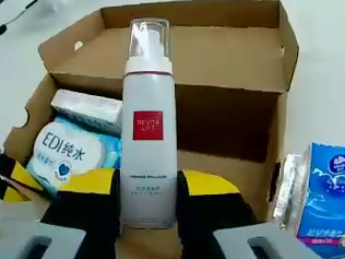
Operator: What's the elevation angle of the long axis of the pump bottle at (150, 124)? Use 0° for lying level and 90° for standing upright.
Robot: 16°
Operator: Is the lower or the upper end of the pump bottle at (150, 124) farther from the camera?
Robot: The upper end
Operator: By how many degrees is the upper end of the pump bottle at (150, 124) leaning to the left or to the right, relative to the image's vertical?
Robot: 1° to the right
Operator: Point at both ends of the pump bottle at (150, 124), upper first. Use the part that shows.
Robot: (150, 19) and (147, 228)
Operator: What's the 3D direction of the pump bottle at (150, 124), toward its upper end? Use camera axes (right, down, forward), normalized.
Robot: (-0.02, -0.97, 0.24)
